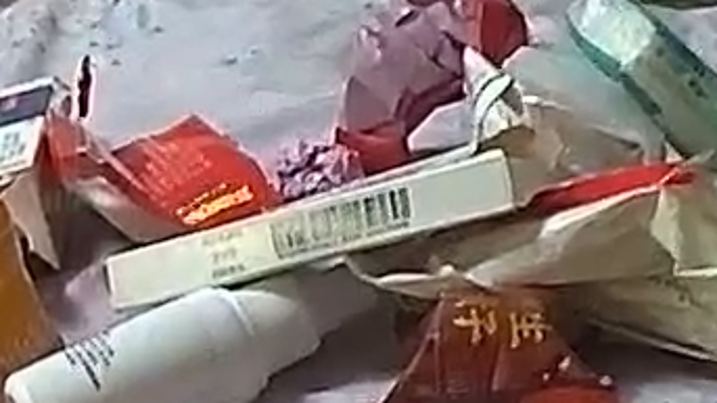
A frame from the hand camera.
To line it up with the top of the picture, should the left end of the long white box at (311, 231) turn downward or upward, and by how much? Turn it 16° up
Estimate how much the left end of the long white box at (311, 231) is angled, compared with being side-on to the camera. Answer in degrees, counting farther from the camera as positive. 22
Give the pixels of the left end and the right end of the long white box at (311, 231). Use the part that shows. (109, 291) and (515, 174)
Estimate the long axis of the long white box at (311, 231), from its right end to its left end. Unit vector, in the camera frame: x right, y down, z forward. [-0.91, 0.25, 0.33]
